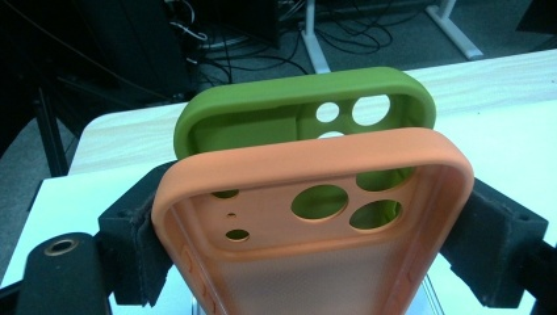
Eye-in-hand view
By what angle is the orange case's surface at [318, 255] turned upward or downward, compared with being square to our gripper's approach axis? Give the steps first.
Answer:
Normal (right, down, forward): (0.06, 0.59, -0.80)
Fingers: (0.00, -0.30, 0.95)
Result: 19 degrees down
